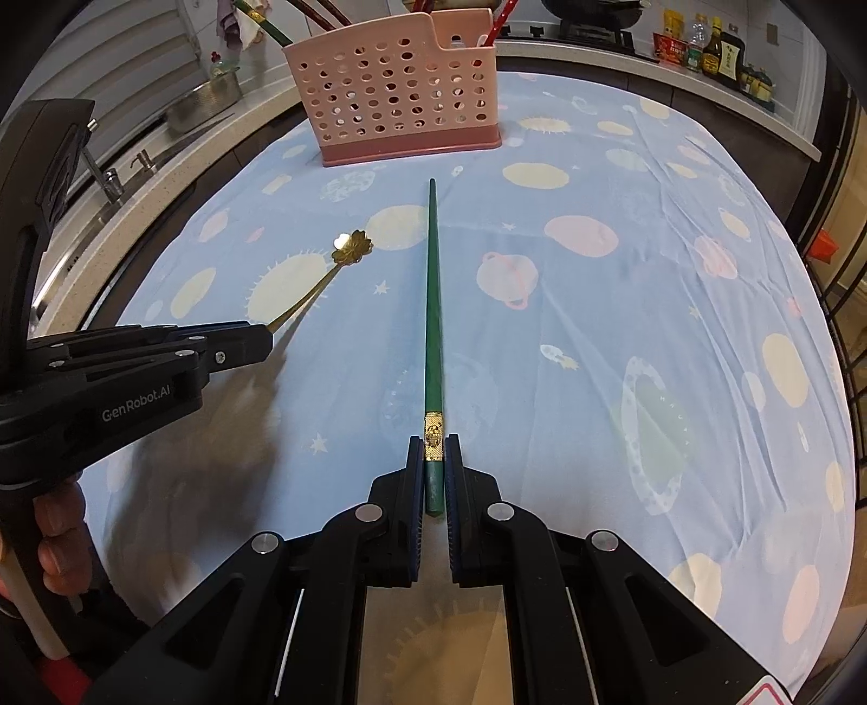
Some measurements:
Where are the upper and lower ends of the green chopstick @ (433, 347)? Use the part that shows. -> (433, 178) and (434, 516)
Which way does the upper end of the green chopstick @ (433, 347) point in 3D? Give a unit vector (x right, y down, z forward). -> [0.00, -0.81, 0.59]
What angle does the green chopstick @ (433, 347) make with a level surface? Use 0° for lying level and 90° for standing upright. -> 5°
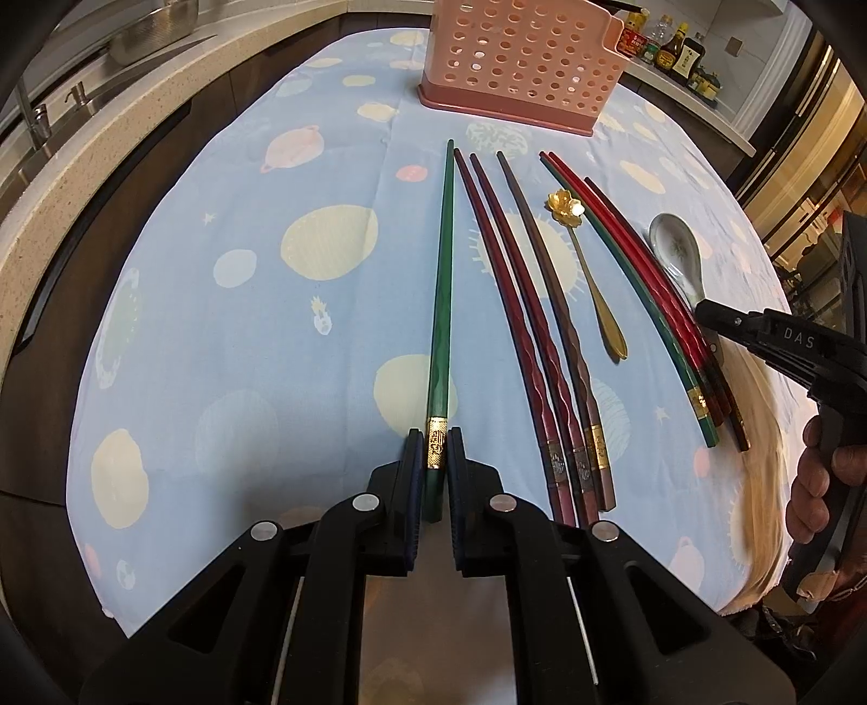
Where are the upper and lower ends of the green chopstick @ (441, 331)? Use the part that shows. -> (451, 140) and (431, 522)
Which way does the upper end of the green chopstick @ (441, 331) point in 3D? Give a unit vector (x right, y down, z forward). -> [0.06, -0.91, 0.42]
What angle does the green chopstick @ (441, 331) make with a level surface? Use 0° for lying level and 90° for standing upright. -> 0°
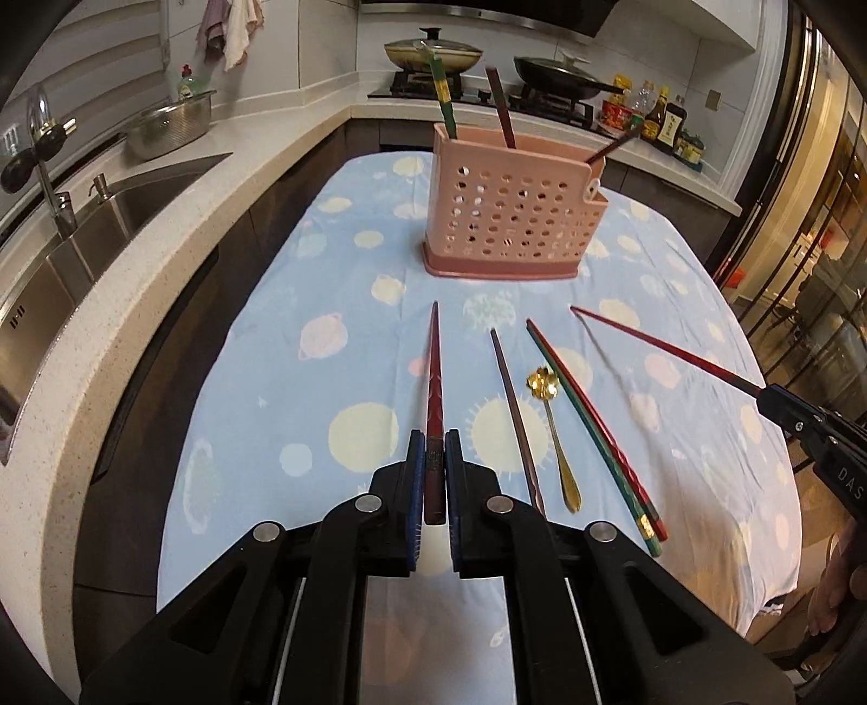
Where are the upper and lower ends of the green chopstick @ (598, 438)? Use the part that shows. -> (525, 322) and (658, 557)
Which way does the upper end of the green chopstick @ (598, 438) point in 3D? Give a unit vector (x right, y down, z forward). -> [-0.35, -0.77, 0.54]
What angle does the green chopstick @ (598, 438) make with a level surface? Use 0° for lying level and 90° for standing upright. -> 1°
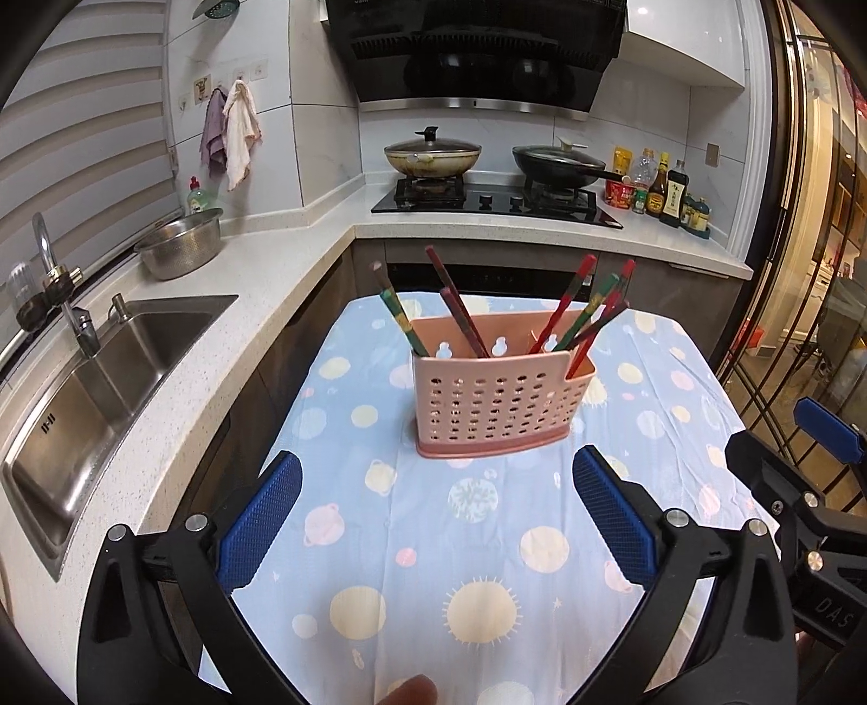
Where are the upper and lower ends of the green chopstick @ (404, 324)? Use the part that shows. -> (384, 289) and (425, 358)
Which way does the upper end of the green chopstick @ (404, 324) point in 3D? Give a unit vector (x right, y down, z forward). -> [-0.25, -0.48, -0.84]
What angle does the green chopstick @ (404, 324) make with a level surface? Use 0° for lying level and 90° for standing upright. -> 65°
